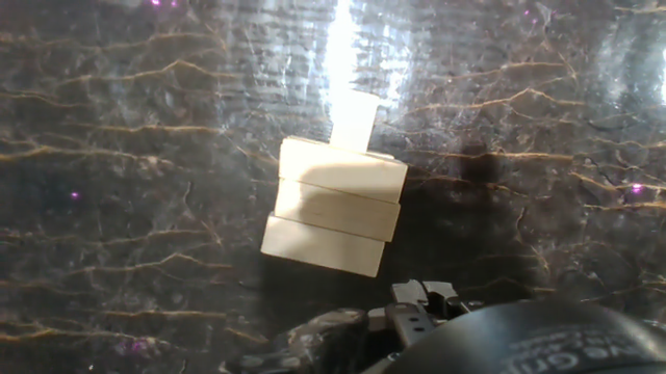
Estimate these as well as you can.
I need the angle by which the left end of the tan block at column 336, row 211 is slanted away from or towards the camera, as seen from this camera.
2° towards the camera
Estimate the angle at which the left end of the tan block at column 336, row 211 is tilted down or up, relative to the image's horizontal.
12° up
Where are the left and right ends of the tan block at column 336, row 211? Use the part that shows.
column 276, row 197 and column 396, row 224
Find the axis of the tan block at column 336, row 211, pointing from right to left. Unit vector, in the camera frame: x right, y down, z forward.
x=-0.98, y=-0.22, z=-0.02
